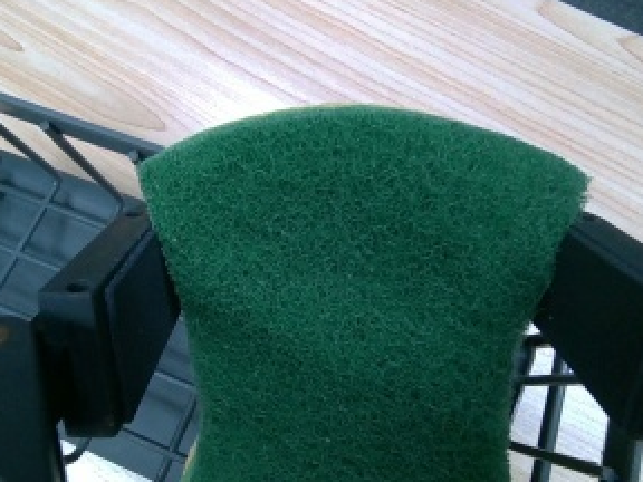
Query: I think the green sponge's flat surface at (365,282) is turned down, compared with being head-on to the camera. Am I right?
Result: yes
